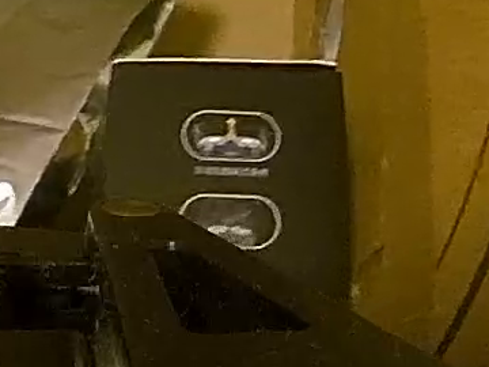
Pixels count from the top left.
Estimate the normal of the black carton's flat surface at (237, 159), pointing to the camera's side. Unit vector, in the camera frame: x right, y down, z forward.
(0.21, -0.39, -0.90)
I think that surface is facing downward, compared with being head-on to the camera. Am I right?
no
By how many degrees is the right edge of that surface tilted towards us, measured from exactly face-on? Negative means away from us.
-12
